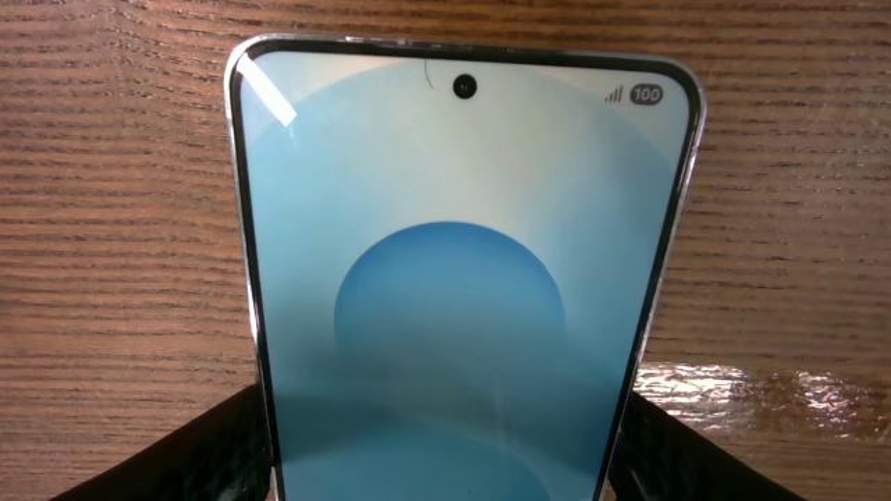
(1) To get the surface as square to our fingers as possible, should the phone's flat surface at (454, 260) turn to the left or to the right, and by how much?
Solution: 0 degrees
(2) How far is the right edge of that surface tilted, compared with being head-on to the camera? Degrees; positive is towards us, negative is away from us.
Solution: -1
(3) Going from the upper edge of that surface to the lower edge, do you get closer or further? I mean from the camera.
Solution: further
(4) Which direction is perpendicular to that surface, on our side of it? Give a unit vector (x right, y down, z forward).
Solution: [-0.01, 0.36, -0.93]
